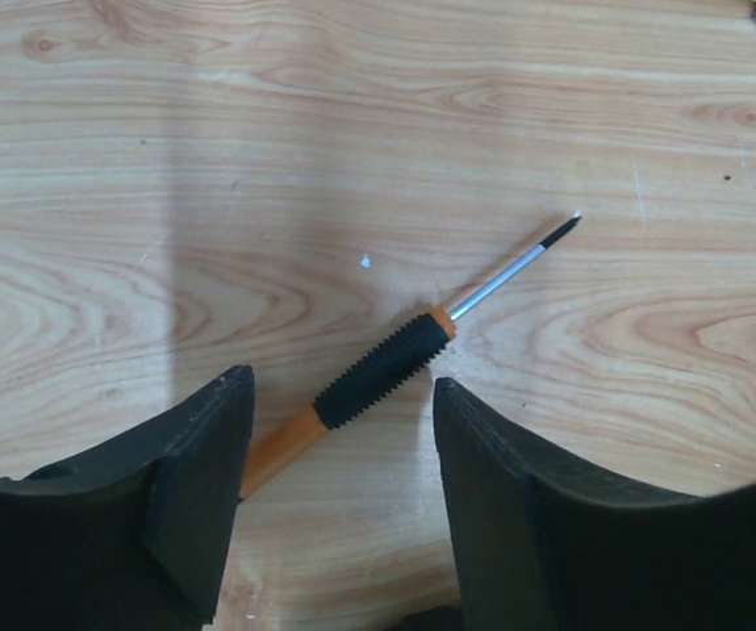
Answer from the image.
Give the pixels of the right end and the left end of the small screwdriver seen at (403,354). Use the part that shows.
(581,217) and (231,485)
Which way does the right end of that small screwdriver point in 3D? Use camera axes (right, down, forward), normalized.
(0.79, -0.61, 0.08)
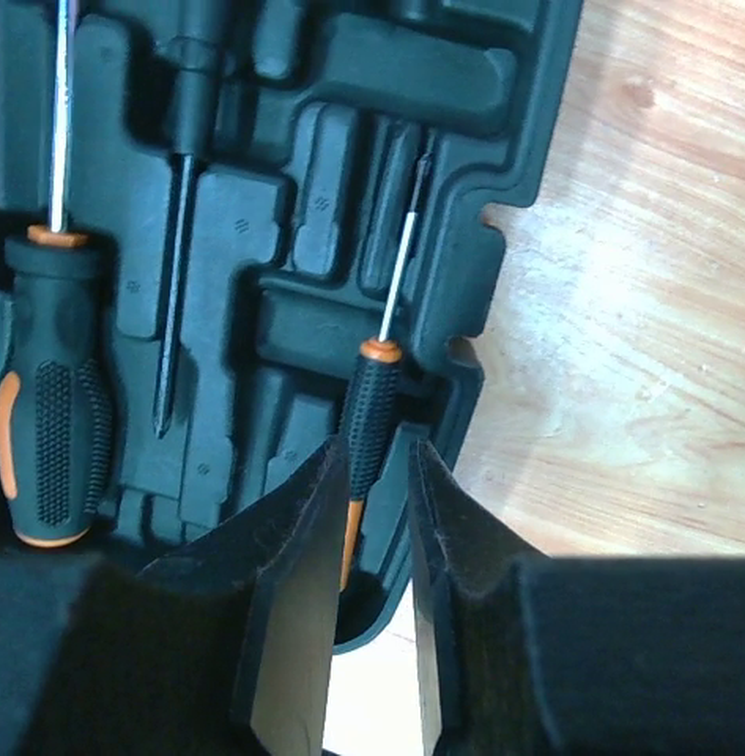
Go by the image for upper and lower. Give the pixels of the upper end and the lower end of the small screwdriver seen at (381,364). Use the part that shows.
(424,141) and (338,587)
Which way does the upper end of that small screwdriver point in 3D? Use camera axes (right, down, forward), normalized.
(0.18, -0.94, -0.29)
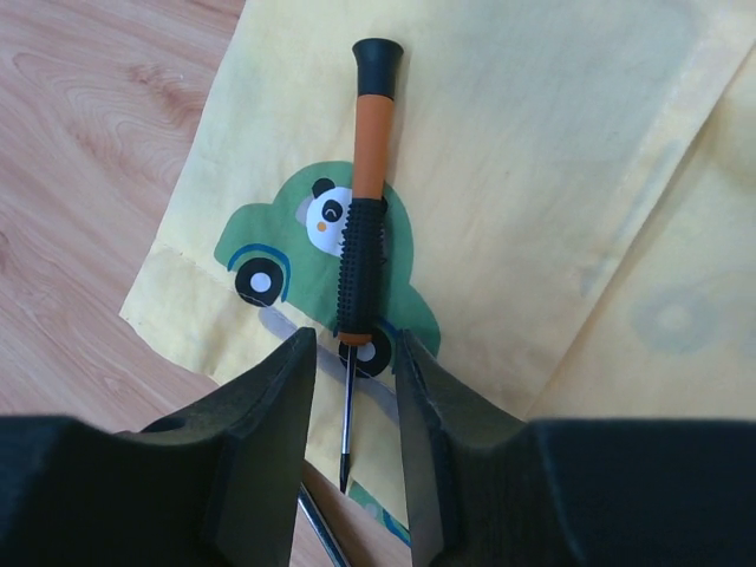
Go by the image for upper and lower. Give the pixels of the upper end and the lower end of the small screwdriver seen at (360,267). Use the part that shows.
(381,38) and (341,491)
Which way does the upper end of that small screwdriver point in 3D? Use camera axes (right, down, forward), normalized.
(0.09, -0.99, -0.10)
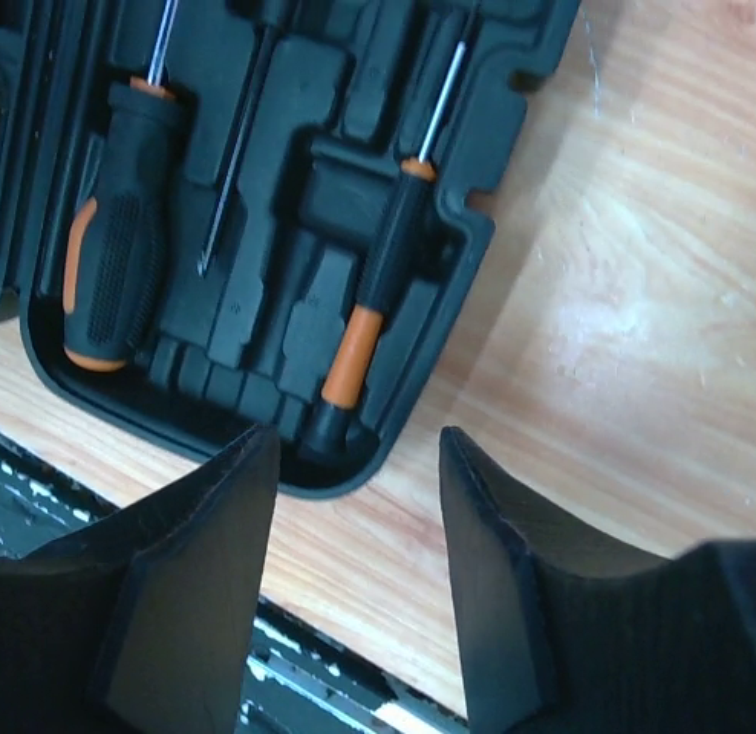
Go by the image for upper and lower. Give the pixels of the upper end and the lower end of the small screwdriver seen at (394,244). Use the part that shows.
(478,2) and (320,456)
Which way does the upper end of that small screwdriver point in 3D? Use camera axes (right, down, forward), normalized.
(0.33, -0.92, -0.21)
